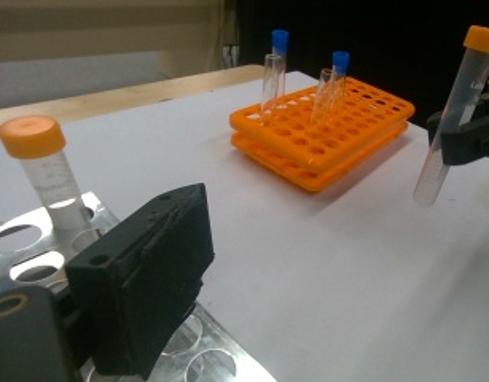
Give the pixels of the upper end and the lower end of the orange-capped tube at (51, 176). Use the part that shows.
(23, 116) and (76, 230)
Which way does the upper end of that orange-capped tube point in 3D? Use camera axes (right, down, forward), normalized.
[-0.03, -0.78, -0.63]
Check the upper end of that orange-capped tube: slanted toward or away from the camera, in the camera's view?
toward the camera
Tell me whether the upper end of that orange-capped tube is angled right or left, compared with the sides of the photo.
left
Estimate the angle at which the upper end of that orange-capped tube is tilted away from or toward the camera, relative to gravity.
1° away from the camera
